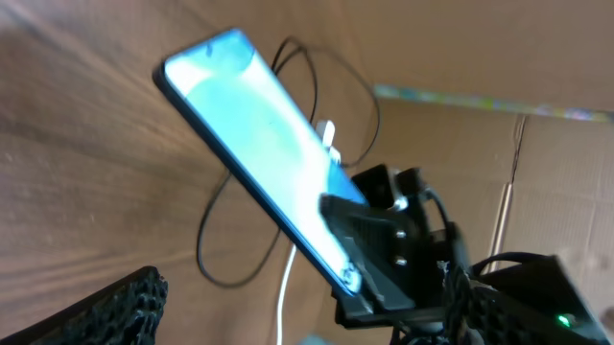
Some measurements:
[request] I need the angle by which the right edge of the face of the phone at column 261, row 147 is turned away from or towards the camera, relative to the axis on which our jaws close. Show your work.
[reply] Normal (right, down, forward): (0.75, -0.28, -0.60)
Line between the fingertips: (1.00, 0.01, 0.00)
Result: 48° away from the camera
